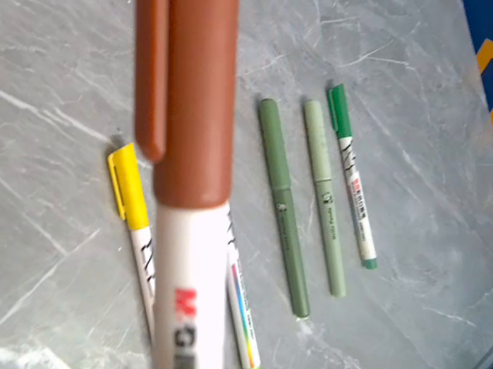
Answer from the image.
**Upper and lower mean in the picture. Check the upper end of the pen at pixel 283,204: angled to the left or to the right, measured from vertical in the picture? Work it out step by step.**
Ends: upper 266,98; lower 302,318
Result: Left.

